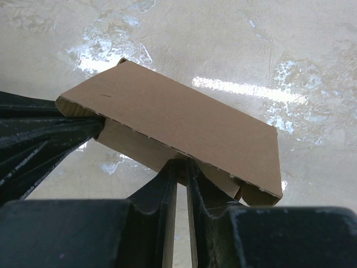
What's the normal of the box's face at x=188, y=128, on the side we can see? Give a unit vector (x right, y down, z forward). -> (0.29, -0.73, -0.62)
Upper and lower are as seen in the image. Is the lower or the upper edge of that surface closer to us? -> lower
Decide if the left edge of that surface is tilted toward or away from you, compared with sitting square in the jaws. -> toward
